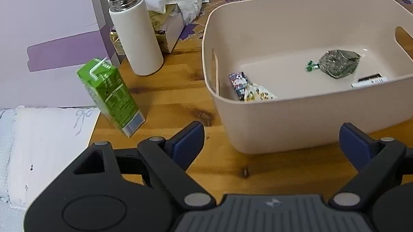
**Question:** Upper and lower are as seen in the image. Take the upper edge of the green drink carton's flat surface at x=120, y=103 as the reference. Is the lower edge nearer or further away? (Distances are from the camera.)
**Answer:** further away

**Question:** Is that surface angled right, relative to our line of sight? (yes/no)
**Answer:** yes

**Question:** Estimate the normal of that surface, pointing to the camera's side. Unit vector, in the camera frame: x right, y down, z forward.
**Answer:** [0.79, 0.35, -0.51]

